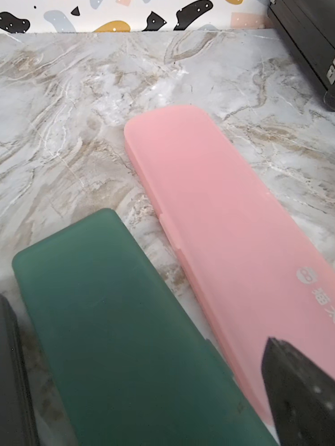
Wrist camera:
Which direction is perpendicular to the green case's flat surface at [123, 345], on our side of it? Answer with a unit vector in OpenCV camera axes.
(0.11, -0.56, -0.82)
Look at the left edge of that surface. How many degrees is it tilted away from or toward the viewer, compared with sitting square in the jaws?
Away by 1°.
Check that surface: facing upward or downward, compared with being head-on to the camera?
Up.
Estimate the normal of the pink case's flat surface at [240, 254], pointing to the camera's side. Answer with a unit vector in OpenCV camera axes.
(0.01, -0.50, -0.87)
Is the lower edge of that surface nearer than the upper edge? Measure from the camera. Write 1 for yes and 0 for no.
1
